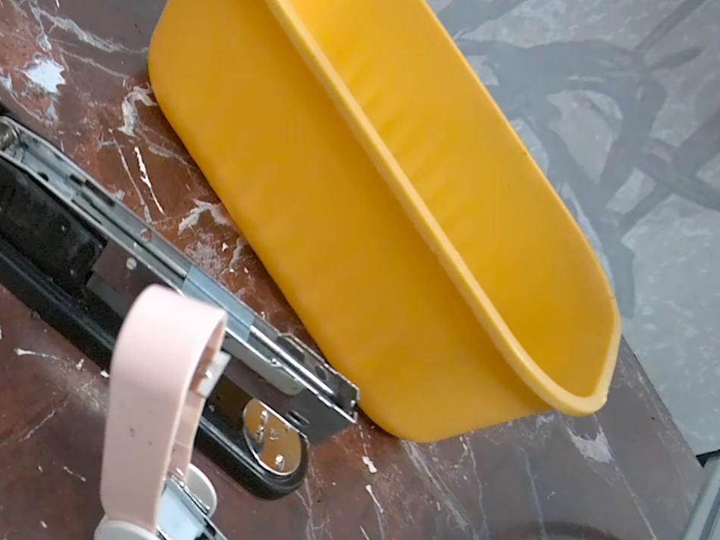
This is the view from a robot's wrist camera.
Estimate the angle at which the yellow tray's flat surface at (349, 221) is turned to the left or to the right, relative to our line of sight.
29 deg to the left

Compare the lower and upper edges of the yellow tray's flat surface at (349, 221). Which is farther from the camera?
the lower edge

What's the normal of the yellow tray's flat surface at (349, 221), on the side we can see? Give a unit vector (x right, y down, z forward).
x=-0.46, y=0.34, z=-0.82

